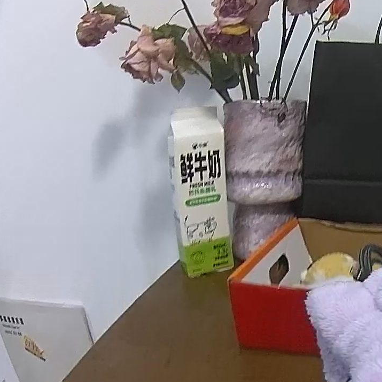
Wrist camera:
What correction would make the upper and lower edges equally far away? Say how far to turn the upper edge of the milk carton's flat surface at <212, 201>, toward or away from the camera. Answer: turn it 9 degrees away from the camera
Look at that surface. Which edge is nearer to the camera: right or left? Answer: left
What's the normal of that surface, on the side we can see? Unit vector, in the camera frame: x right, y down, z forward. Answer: x=0.18, y=0.13, z=-0.97
